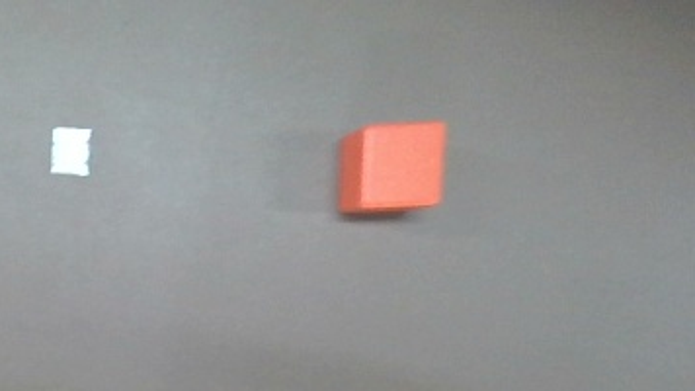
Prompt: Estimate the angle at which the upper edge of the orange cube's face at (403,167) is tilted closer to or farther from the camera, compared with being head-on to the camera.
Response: 3 deg farther from the camera

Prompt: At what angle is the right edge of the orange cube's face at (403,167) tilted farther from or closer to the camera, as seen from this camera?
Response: 19 deg farther from the camera

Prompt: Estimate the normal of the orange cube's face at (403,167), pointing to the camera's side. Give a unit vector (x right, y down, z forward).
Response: [0.27, -0.02, -0.96]

